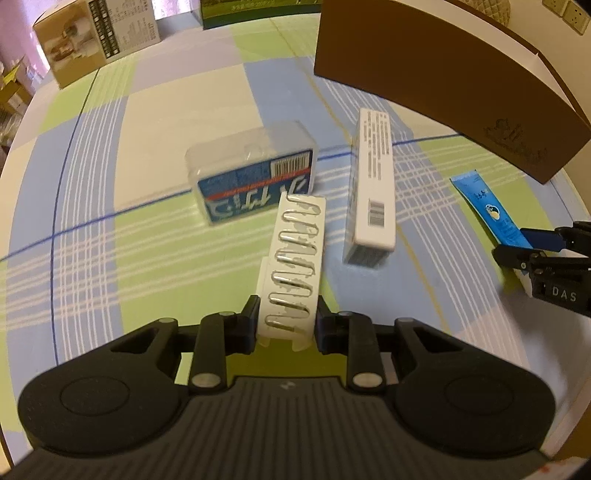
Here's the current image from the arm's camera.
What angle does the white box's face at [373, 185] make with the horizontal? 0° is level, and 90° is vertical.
1°
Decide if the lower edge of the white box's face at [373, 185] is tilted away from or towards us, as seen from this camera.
Towards us
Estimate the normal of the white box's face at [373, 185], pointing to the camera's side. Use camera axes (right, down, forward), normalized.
[0.06, -0.41, -0.91]
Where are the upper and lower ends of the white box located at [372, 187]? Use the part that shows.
[372, 108] and [368, 266]
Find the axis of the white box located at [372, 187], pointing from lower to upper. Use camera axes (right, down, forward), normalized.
[0.17, -0.91, 0.39]
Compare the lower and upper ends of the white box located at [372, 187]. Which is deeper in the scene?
The upper end
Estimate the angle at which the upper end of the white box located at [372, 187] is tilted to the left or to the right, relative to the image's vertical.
To the right by 1°
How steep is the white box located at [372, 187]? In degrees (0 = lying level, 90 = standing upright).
1°
